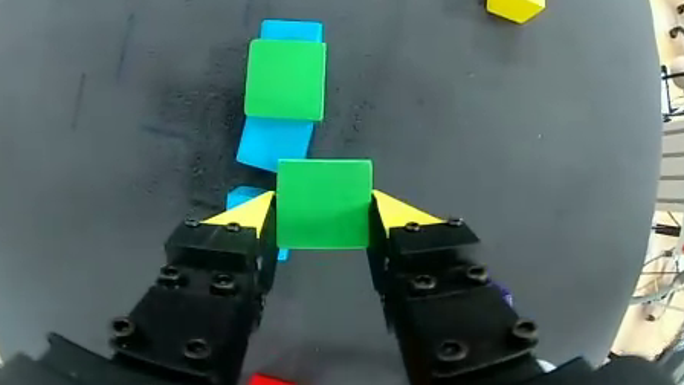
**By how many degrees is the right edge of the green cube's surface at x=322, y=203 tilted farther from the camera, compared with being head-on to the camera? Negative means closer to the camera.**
1

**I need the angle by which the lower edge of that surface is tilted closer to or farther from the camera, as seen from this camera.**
Farther from the camera by 8°.

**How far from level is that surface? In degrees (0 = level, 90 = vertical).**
3°.

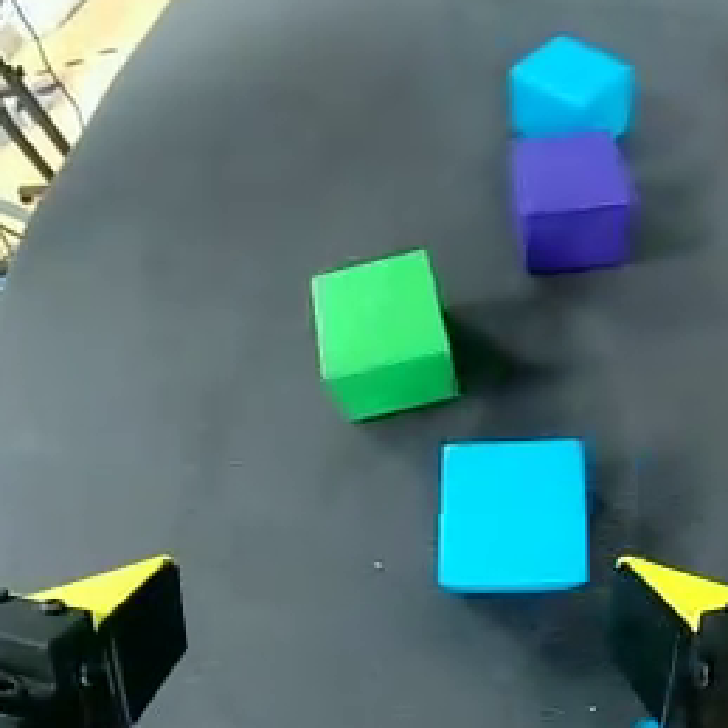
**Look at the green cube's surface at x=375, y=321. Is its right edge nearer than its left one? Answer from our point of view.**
Yep.

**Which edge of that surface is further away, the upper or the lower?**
The upper edge.

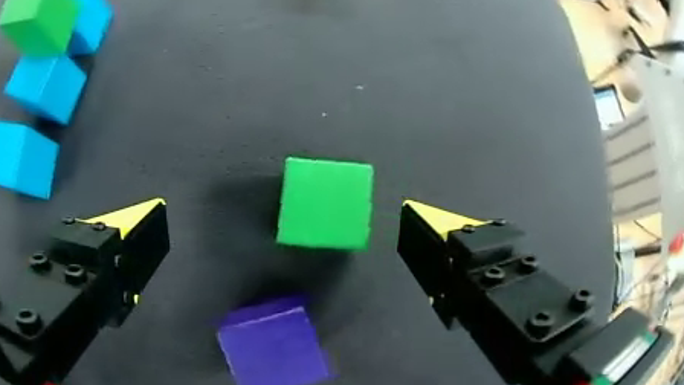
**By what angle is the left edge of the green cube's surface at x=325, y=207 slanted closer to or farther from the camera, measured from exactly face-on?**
Closer to the camera by 6°.

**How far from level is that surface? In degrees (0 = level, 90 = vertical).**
1°.

